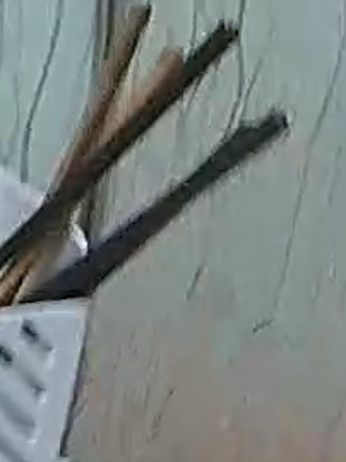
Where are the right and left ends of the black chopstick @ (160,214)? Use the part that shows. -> (282,112) and (33,314)
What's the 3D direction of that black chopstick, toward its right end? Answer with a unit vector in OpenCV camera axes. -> (0.75, -0.56, -0.35)
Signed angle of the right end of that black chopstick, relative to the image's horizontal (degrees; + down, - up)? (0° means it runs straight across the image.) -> -39
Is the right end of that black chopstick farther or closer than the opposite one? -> closer
